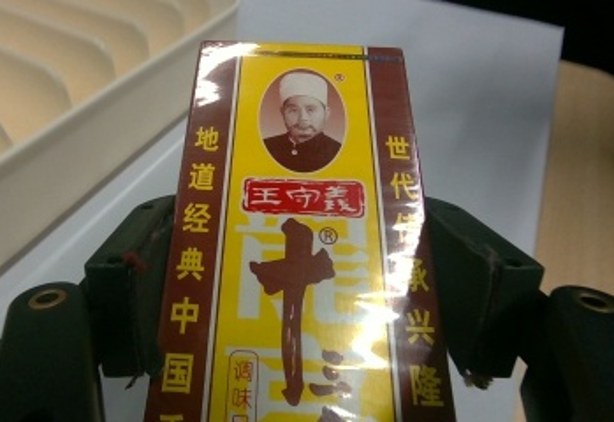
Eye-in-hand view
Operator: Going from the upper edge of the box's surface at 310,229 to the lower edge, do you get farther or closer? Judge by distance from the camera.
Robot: Closer.
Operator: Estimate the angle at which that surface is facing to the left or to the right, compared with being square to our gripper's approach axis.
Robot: 2° to the right.
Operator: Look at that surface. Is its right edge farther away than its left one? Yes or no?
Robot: Yes.
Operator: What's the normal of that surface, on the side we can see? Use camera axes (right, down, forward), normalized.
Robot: [0.15, -0.31, -0.94]
